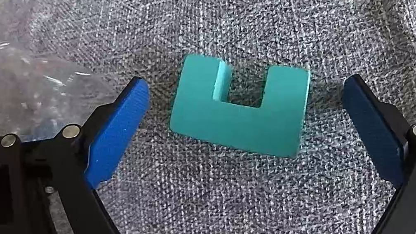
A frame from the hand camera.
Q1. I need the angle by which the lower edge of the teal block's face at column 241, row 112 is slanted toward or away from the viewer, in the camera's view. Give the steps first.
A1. Normal (right, down, forward): [-0.35, -0.07, -0.93]
Result: toward the viewer by 5 degrees

